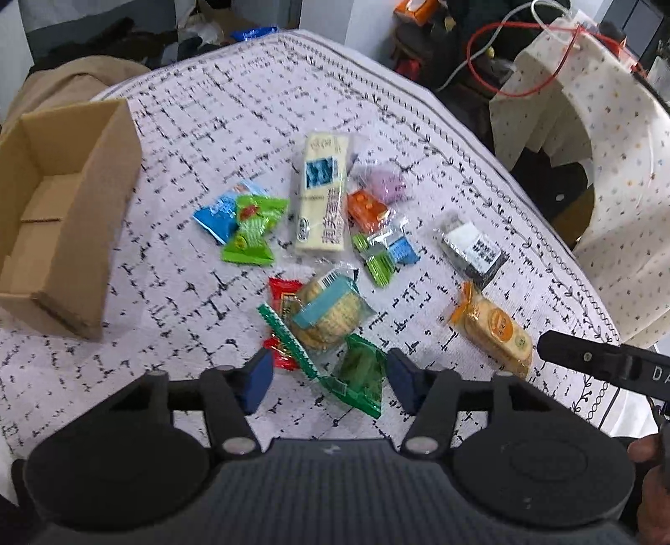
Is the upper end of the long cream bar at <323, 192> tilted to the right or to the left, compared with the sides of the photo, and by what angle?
3 deg to the right
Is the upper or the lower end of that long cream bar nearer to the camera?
The lower end
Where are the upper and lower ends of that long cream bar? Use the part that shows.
<326, 133> and <320, 251>
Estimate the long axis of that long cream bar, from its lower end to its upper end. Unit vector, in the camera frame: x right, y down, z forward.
(0.04, -0.97, 0.23)
